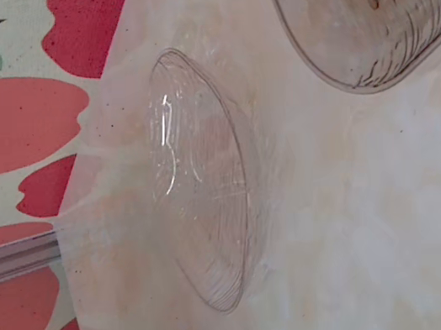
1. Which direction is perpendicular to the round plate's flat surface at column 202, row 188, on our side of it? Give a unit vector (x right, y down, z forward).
(-0.89, 0.23, -0.40)
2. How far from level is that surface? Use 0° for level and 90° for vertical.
0 deg
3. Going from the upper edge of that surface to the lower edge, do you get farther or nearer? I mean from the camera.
farther
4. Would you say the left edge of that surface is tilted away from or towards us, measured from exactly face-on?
away
